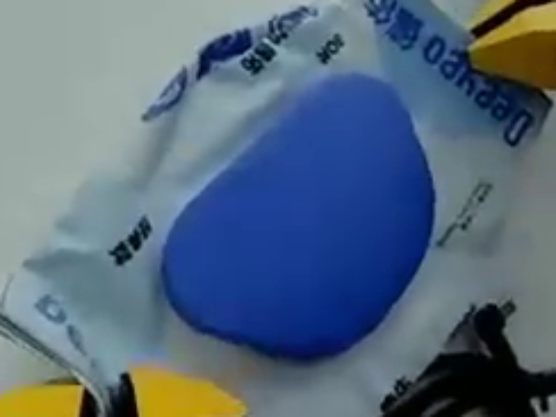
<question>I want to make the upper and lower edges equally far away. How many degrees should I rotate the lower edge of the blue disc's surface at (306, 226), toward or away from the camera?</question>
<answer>Turn it away from the camera by 12 deg</answer>
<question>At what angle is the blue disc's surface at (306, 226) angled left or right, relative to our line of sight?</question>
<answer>Right by 15 deg</answer>
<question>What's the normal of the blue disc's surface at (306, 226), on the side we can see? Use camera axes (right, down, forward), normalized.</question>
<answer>(0.19, -0.24, -0.95)</answer>
